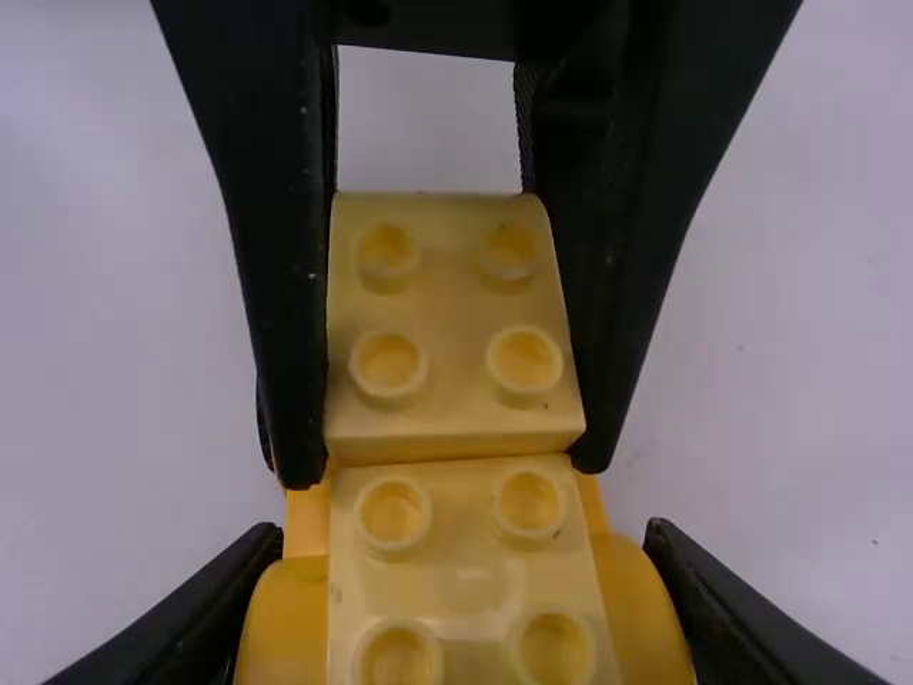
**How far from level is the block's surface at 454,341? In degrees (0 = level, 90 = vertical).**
6 degrees.

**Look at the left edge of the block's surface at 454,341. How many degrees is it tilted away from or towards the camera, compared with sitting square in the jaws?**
Towards by 6 degrees.

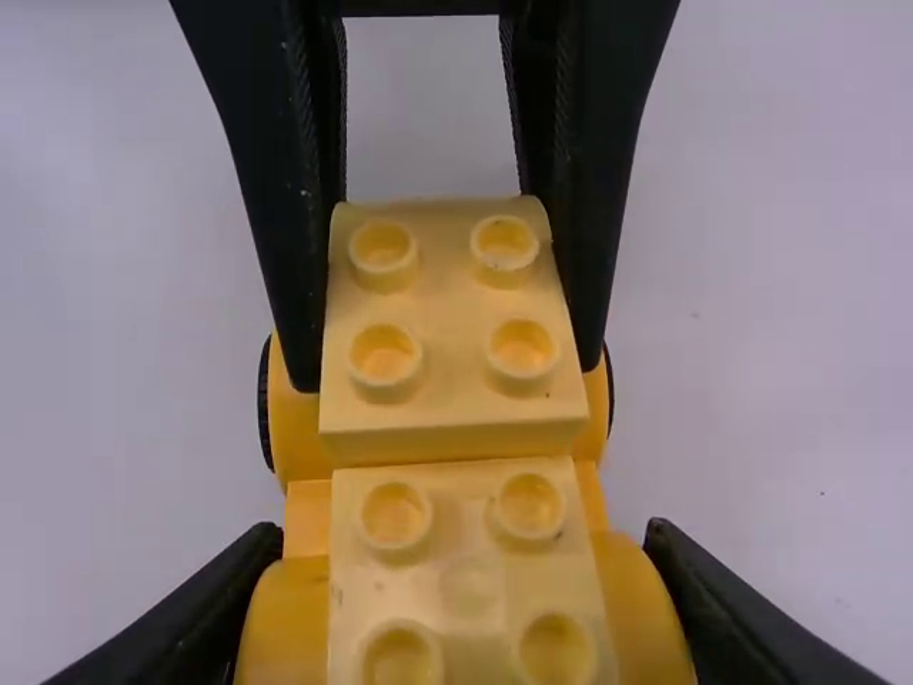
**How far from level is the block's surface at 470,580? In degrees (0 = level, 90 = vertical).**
3 degrees.

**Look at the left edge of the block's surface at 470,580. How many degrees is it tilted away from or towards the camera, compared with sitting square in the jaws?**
Towards by 1 degree.

